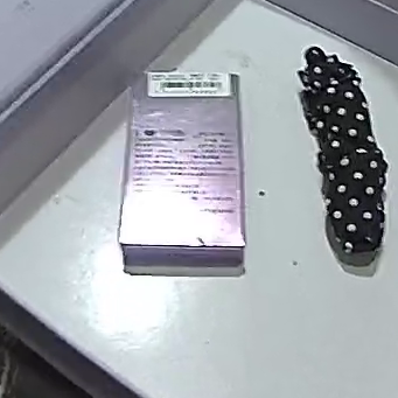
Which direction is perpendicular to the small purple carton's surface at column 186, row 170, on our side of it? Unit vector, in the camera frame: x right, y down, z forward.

(0.06, -0.45, -0.89)

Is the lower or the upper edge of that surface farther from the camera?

upper

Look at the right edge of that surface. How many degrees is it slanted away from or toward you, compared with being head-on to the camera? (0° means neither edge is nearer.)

3 degrees away

